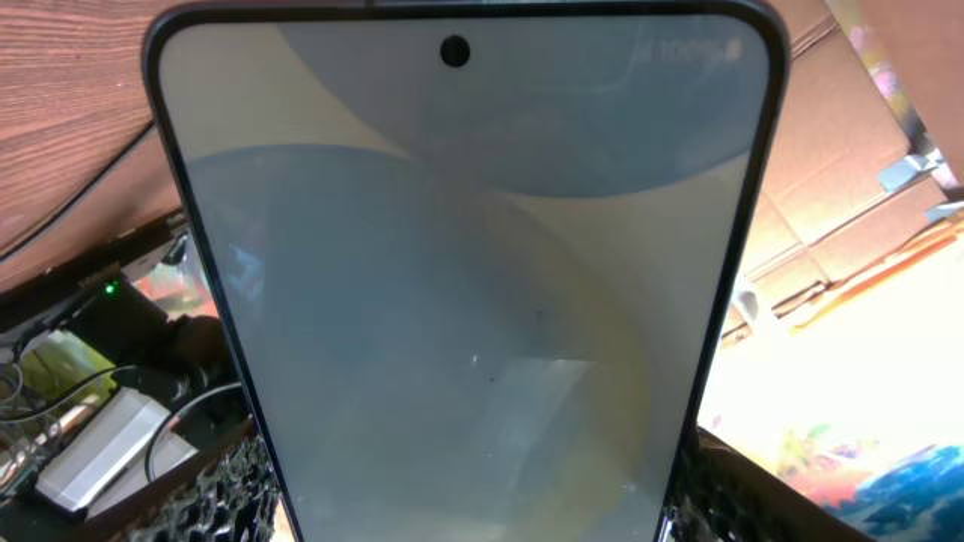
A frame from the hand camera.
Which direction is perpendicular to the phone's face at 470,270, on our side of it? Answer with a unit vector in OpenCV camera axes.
(-0.02, 0.46, -0.89)
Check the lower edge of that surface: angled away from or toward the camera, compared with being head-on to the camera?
away
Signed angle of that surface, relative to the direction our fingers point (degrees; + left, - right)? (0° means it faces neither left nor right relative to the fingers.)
1
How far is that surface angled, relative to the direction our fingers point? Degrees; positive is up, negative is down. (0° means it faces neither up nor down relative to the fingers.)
-1
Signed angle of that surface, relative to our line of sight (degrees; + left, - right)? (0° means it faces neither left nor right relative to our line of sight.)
3
